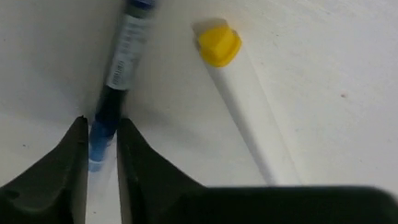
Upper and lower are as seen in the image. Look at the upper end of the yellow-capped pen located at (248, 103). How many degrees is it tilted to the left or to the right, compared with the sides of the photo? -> 25° to the left.
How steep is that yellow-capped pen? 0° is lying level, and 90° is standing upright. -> 2°.
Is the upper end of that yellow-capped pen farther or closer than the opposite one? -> Closer.
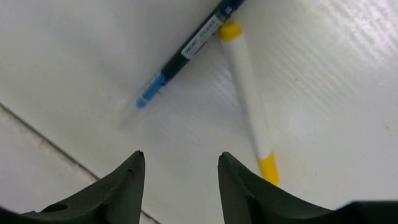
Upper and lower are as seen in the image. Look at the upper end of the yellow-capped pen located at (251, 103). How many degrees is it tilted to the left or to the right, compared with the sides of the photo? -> 16° to the left.
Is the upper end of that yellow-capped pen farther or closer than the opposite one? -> Closer.
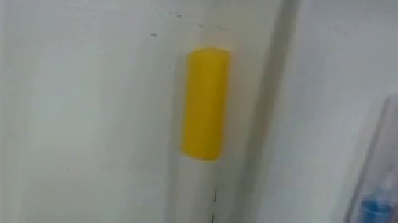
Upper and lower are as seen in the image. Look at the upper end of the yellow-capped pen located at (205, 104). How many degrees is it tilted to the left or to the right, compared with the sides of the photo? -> 5° to the right.
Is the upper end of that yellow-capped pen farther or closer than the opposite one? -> Closer.
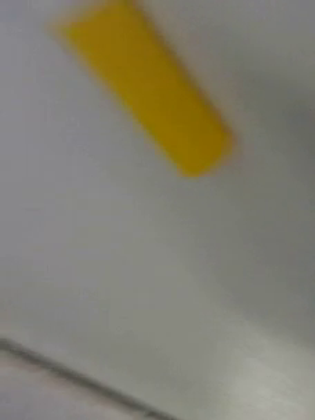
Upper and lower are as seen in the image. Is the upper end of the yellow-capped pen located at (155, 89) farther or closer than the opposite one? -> Closer.
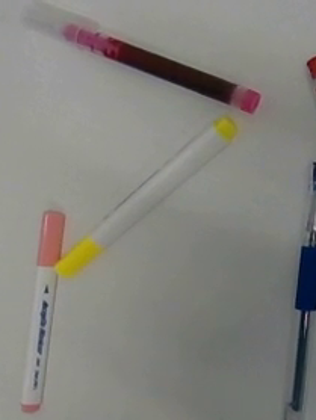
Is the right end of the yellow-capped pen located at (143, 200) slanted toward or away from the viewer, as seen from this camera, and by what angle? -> 21° toward the viewer.
